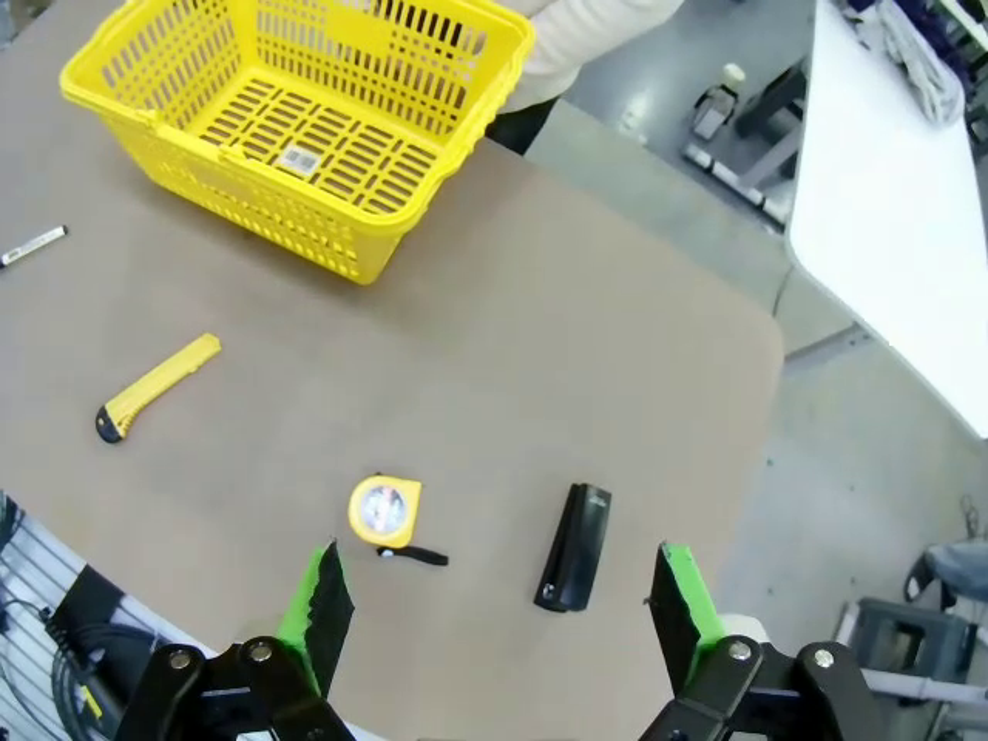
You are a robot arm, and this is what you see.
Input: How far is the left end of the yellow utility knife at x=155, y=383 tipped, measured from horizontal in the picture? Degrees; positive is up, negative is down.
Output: -37
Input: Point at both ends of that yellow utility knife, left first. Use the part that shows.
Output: x=96, y=430 and x=217, y=338
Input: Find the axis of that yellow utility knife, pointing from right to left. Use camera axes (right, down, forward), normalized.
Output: [-0.72, 0.57, -0.40]
